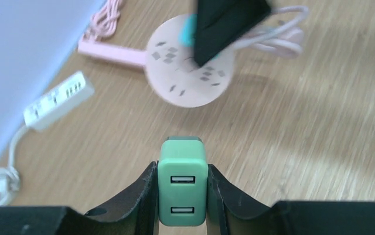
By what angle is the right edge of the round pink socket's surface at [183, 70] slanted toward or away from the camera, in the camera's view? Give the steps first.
Normal (right, down, forward): [-0.02, 0.33, -0.94]
Result: 2 degrees toward
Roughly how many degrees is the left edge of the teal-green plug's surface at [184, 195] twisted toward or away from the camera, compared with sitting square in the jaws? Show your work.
Normal (right, down, forward): [0.04, 0.15, -0.99]
Line between the fingertips: [1.00, 0.00, 0.01]
Result: 2 degrees toward
